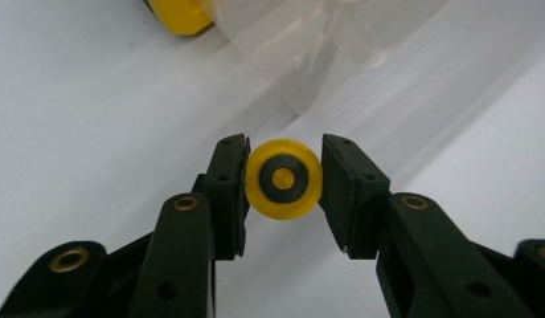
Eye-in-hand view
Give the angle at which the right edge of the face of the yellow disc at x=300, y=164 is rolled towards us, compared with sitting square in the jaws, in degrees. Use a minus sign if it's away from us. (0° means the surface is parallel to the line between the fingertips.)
5
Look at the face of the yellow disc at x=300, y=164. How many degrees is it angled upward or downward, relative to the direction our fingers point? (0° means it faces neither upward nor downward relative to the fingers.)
17 degrees upward.
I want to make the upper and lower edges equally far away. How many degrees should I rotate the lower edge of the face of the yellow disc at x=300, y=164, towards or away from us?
Turn it 1 degree towards us.
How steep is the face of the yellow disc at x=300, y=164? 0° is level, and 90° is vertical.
15 degrees.
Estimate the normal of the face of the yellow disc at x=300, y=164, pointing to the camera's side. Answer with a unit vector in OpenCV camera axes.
(-0.07, 0.01, -1.00)
